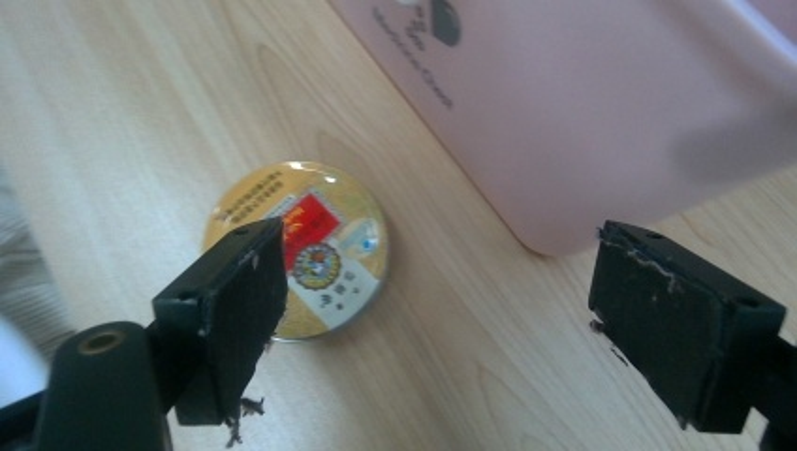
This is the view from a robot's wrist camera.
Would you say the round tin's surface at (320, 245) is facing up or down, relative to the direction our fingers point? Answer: up
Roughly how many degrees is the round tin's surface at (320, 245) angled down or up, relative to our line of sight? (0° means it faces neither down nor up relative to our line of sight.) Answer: 15 deg up
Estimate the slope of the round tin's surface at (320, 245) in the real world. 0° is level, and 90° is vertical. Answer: 0 deg
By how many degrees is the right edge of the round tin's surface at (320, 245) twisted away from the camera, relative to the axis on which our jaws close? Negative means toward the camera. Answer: 4
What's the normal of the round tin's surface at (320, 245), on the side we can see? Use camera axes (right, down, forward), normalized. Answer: (0.08, -0.30, -0.95)
